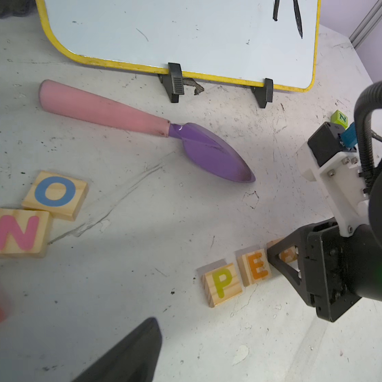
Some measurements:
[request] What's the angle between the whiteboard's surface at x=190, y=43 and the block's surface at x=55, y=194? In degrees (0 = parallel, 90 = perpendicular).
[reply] 39°.
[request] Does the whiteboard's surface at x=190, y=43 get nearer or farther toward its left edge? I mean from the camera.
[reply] Nearer.
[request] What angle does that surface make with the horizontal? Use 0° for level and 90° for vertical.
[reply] 38°.
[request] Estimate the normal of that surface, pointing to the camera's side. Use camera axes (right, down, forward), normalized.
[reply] x=0.31, y=0.21, z=-0.93
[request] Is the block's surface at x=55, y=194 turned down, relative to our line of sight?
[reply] No.
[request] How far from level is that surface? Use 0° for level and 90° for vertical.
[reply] 1°.
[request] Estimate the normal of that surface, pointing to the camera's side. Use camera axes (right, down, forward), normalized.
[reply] x=0.21, y=-0.45, z=-0.87
